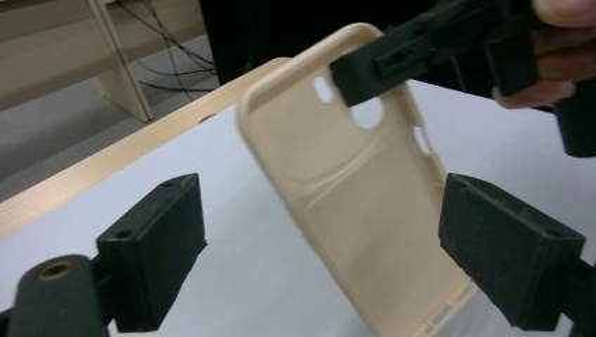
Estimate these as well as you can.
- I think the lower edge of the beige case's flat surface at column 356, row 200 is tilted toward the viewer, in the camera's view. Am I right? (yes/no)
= No
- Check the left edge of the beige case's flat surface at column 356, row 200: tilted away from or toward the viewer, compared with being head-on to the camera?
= Toward the viewer
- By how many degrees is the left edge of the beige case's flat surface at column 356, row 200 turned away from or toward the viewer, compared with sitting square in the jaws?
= 22 deg toward the viewer
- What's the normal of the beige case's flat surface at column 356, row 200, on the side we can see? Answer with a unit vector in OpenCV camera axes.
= [0.37, 0.11, -0.92]
